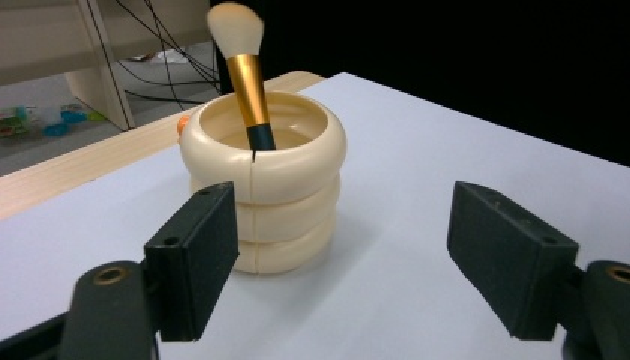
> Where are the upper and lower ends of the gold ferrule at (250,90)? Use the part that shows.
(241,55) and (258,124)
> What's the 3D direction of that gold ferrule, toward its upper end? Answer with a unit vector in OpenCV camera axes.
(-0.21, -0.97, -0.14)
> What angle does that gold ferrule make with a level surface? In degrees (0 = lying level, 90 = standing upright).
56 deg
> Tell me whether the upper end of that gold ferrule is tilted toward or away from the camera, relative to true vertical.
Away
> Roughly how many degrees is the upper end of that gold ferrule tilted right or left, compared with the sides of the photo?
Left by 13 deg
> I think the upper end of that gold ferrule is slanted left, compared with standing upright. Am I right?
Yes
